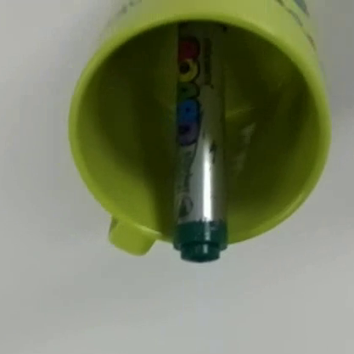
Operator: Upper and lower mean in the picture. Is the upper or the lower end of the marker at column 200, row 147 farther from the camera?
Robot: Upper.
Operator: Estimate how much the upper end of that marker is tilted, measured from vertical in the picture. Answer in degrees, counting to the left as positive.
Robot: 0
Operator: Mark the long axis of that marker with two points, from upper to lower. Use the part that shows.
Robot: column 199, row 22 and column 200, row 261
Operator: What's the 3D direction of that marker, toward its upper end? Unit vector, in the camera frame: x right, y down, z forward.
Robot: (0.00, -0.93, 0.36)
